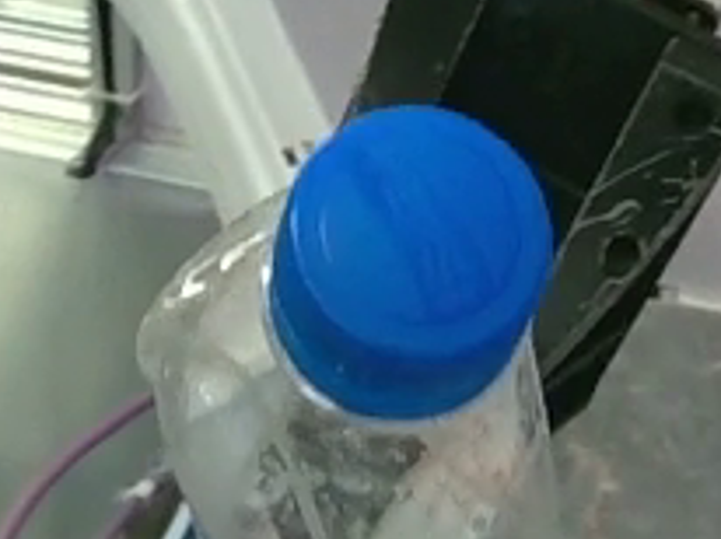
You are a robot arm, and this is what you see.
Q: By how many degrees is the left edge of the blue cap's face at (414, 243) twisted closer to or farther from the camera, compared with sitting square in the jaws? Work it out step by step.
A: Normal (right, down, forward): [-0.05, -0.31, -0.95]
Line between the fingertips: [1.00, -0.01, -0.02]
Result: 2° farther
